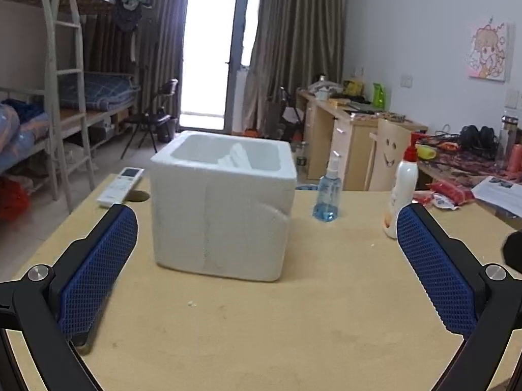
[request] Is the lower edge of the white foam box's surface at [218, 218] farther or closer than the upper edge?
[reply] farther
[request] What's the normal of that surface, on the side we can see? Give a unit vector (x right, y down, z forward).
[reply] (-0.01, 0.42, -0.91)
